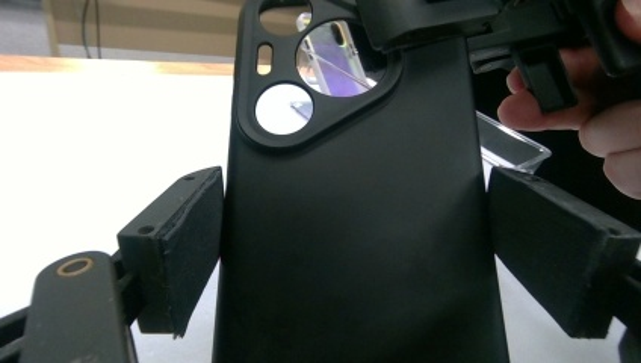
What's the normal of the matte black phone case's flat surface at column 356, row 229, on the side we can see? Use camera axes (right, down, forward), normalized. [0.03, -0.34, -0.94]
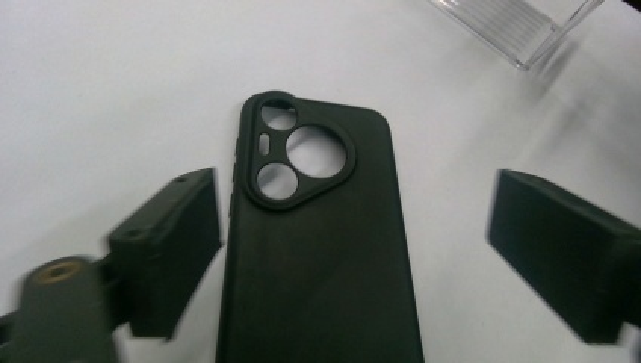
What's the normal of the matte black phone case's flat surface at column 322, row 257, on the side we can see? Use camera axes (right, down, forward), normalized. [0.25, -0.43, -0.87]
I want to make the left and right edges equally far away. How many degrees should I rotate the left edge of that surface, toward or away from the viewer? turn it away from the viewer by 15 degrees
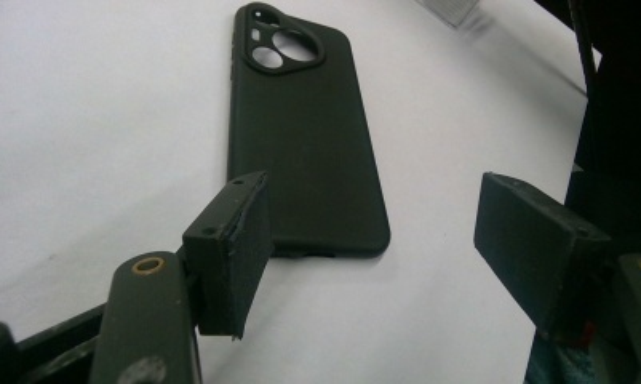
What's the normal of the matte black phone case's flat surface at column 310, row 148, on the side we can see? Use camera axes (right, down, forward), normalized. [0.34, -0.48, -0.81]
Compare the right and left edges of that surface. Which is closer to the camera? the left edge
